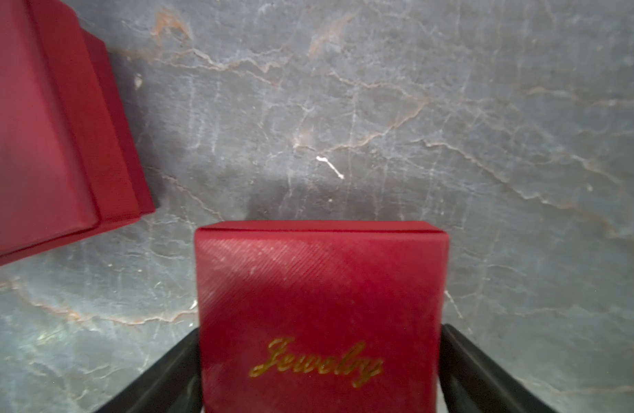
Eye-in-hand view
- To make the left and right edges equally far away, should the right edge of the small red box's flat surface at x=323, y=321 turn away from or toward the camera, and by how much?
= Turn it 2 degrees away from the camera.
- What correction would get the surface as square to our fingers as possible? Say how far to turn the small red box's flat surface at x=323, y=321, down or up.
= Turn it 23 degrees down.
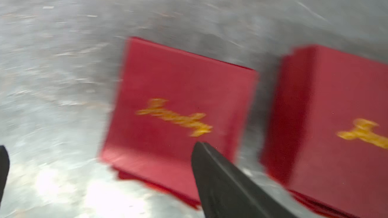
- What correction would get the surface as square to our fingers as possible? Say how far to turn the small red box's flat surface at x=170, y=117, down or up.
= Turn it 35 degrees down.
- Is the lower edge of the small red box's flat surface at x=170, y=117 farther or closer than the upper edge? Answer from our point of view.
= Farther.
